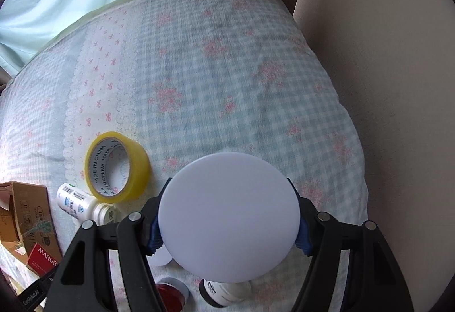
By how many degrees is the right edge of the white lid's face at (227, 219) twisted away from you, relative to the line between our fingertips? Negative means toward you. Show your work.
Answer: Normal (right, down, forward): (0.02, -0.25, -0.97)
Line between the fingertips: (1.00, 0.00, 0.00)
Result: 1
